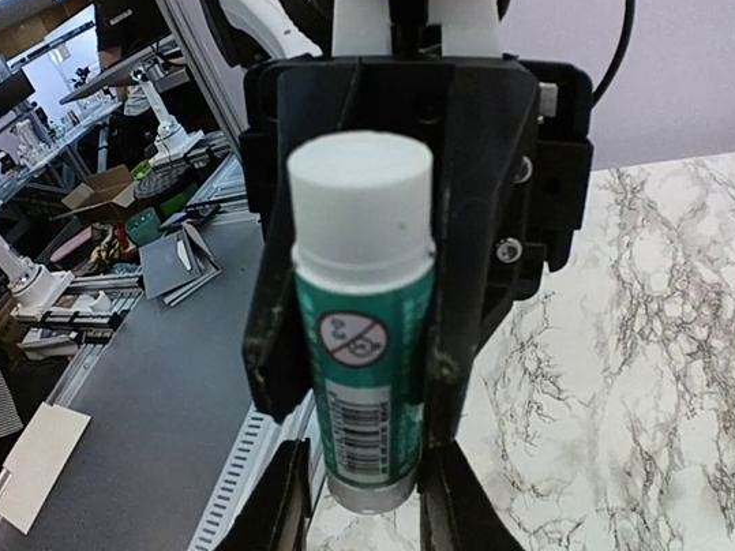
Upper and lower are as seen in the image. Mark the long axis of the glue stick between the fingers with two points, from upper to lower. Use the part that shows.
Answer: 363,131 and 372,513
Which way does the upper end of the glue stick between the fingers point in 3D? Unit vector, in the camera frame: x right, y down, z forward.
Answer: (-0.02, -0.84, -0.55)
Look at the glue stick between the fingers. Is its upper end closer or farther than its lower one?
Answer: Closer.
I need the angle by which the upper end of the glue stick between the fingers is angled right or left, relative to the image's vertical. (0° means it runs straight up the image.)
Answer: Left by 1 degree.
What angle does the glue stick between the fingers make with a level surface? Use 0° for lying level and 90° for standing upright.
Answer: 71 degrees.
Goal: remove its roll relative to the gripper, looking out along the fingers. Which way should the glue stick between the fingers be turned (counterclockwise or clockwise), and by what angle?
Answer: Turn it clockwise by 2 degrees.
